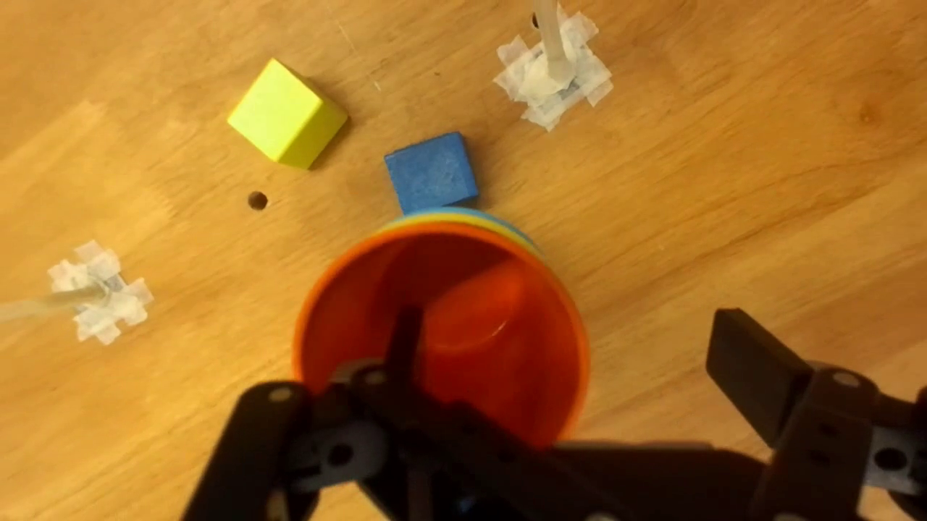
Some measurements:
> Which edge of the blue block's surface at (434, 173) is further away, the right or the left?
the left edge
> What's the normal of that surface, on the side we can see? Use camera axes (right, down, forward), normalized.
[-0.12, 0.15, -0.98]
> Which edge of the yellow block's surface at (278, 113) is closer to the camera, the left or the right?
the right edge
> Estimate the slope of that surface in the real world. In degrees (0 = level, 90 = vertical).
2°
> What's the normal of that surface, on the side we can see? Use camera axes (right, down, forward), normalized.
[-0.10, 0.15, -0.98]
